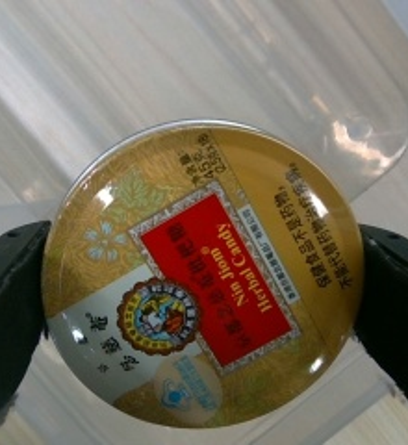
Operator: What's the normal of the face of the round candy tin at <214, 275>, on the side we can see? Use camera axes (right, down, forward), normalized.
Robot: (0.14, 0.19, -0.97)
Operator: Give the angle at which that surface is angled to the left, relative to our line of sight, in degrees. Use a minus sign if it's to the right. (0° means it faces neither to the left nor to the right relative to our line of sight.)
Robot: -10
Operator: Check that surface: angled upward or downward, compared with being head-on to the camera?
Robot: Down
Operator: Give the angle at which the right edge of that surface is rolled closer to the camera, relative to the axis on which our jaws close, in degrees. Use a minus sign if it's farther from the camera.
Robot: -2
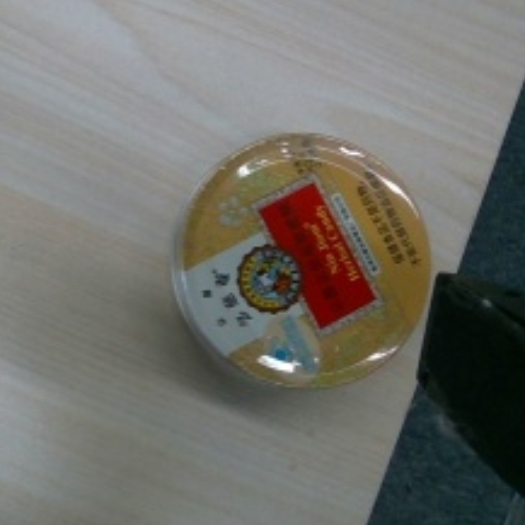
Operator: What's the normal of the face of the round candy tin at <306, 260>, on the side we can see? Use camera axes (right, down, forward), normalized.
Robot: (0.29, -0.09, -0.95)
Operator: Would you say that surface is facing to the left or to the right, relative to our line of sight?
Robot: Right
